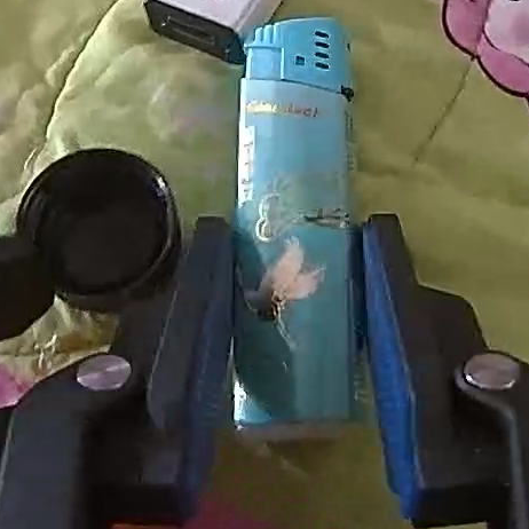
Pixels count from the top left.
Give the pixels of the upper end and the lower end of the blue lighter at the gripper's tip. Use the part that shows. [298, 18] and [292, 437]
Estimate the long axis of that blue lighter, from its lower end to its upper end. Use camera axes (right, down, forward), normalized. x=0.03, y=-0.96, z=0.29
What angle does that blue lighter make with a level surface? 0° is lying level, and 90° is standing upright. 2 deg.
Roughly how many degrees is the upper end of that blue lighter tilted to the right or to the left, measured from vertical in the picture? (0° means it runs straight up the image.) 1 deg right.
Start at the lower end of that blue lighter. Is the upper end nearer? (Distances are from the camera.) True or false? False.
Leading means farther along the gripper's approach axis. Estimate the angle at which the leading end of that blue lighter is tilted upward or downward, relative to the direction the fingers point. 41 deg up.
